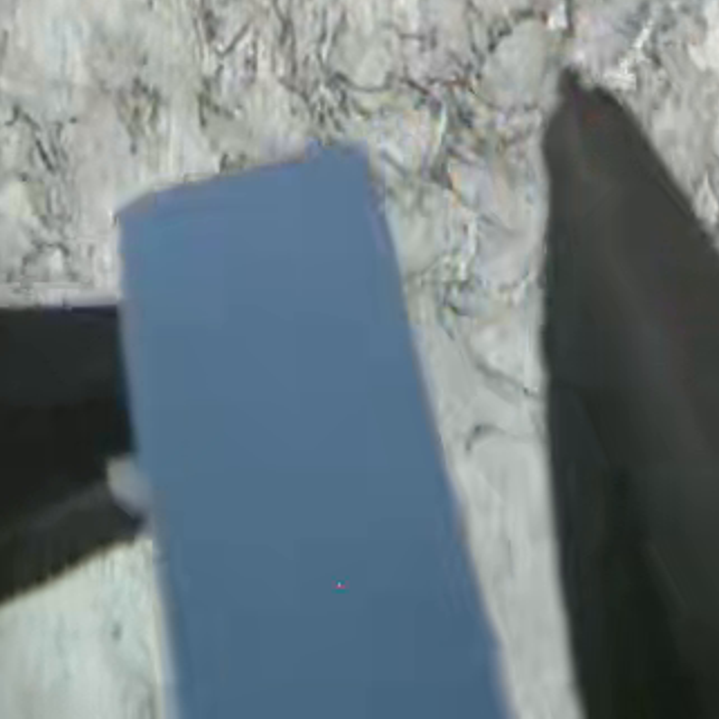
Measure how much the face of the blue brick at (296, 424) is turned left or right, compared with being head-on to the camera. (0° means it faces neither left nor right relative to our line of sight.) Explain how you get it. Normal (right, down, forward): [-0.07, 0.05, -1.00]
Result: 6° left.
